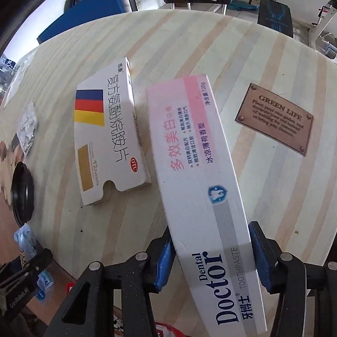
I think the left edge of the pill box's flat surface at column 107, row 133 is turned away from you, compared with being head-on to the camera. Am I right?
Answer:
Yes
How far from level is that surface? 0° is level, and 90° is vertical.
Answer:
1°
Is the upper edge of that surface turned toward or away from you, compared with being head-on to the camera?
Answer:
Away
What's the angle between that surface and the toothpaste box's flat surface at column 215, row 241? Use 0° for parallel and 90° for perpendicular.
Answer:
3°
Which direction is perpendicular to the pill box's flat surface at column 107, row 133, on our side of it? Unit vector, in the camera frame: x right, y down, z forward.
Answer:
x=-0.23, y=-0.14, z=-0.96
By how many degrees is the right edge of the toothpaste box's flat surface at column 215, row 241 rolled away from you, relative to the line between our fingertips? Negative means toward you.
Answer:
-1
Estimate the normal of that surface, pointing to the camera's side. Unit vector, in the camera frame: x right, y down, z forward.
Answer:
x=-0.27, y=-0.18, z=-0.95
